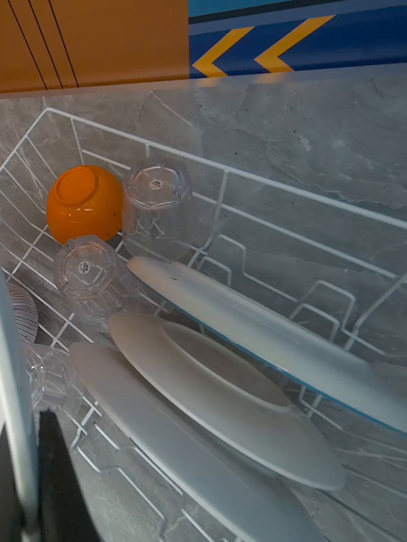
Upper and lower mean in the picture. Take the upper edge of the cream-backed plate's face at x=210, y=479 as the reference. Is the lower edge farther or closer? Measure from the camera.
closer

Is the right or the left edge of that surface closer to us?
the left edge

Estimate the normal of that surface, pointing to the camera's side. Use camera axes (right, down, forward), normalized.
x=0.49, y=-0.84, z=-0.25

